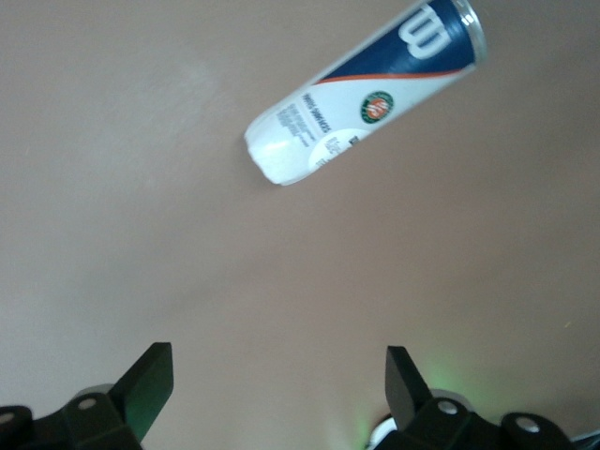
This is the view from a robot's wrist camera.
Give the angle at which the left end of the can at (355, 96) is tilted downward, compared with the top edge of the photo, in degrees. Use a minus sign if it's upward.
35
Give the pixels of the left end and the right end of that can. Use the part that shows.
(257, 165) and (475, 13)
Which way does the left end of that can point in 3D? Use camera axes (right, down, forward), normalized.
(-0.81, 0.51, 0.28)
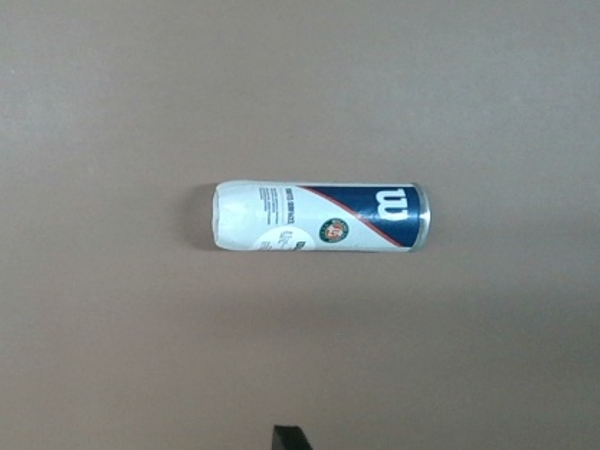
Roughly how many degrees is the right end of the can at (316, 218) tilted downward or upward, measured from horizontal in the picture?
0°
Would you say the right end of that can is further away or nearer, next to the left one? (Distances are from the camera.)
further away
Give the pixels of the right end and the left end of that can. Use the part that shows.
(429, 217) and (213, 218)
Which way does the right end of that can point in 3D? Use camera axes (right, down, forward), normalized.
(0.97, 0.00, 0.26)
